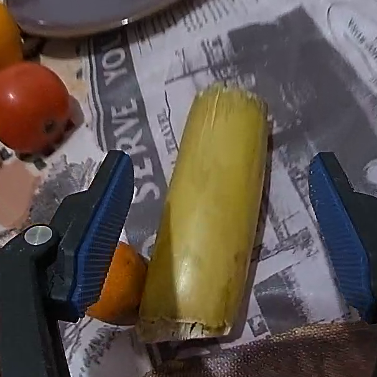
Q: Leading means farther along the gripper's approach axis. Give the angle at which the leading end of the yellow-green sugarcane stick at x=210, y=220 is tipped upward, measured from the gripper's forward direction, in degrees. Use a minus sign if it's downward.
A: 35
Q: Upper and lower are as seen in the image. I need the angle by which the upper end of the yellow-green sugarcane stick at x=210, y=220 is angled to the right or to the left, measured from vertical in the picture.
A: 13° right.
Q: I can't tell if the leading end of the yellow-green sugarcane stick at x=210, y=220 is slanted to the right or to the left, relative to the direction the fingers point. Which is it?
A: Right.
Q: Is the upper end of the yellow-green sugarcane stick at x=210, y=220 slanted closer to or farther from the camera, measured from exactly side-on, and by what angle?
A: 19° farther.
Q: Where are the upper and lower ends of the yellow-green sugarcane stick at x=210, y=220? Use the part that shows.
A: x=238, y=88 and x=180, y=349
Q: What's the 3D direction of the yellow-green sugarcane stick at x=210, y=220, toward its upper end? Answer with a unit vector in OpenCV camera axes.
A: (0.23, -0.91, 0.35)
